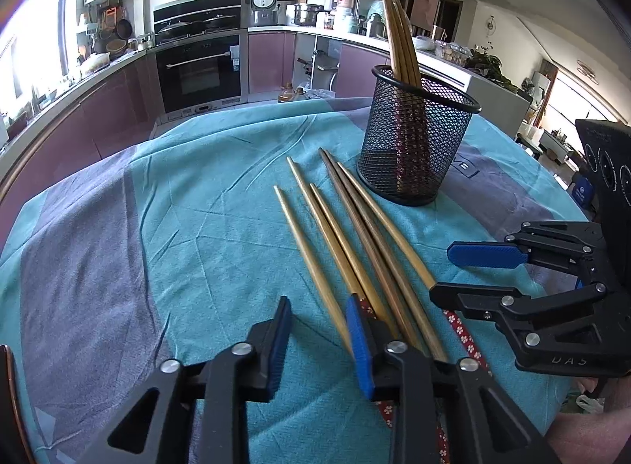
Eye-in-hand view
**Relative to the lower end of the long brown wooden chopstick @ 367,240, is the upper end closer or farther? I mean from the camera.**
Farther

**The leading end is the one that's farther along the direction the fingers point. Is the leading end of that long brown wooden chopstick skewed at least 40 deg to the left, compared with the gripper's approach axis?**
Nope

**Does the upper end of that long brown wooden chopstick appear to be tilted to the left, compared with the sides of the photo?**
Yep

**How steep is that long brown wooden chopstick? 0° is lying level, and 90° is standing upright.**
1 deg

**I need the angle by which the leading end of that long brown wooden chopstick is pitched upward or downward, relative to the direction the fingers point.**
37 deg up

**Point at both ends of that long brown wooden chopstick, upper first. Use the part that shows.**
319,148 and 409,334

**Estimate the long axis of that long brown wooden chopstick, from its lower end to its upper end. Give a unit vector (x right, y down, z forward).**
[-0.26, -0.75, 0.61]

